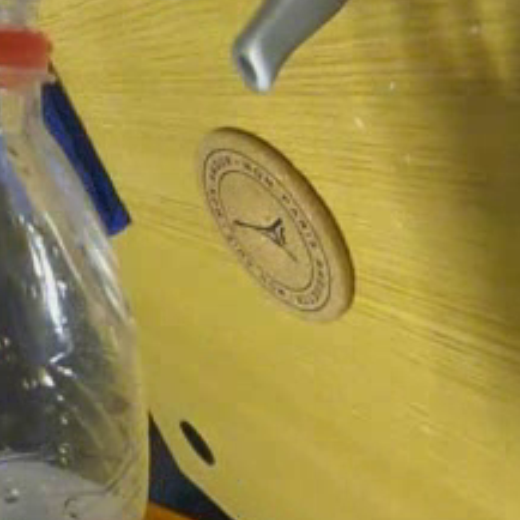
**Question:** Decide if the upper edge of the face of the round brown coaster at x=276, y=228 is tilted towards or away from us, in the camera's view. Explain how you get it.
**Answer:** Normal (right, down, forward): (-0.80, 0.48, -0.37)
Result: Towards.

